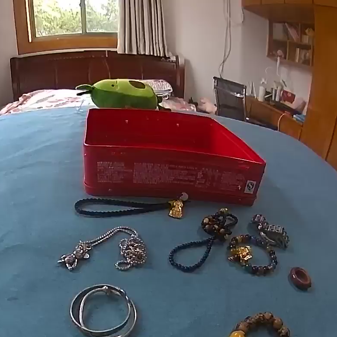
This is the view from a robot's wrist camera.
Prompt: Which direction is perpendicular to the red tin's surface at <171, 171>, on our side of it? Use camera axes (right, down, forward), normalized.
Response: (0.21, 0.39, -0.90)

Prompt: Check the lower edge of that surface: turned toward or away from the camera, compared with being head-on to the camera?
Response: Away

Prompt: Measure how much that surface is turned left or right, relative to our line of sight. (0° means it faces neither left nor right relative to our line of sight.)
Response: 14° right

